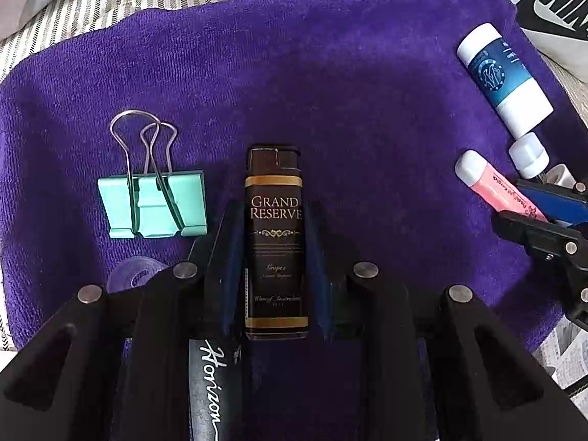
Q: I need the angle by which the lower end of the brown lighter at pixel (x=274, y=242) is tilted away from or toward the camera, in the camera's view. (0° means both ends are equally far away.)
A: Toward the camera by 9°
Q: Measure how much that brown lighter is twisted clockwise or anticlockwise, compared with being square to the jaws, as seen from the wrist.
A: Anticlockwise by 1°
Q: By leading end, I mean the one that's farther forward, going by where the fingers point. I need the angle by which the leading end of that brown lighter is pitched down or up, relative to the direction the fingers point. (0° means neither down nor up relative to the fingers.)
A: Up by 46°
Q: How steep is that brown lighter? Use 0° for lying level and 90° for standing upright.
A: 0°
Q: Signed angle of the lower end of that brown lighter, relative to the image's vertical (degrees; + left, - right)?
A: 0
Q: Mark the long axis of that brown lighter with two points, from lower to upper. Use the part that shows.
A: (x=275, y=340) and (x=273, y=144)
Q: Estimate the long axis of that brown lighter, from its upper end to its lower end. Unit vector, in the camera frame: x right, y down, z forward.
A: [0.03, 0.98, -0.21]
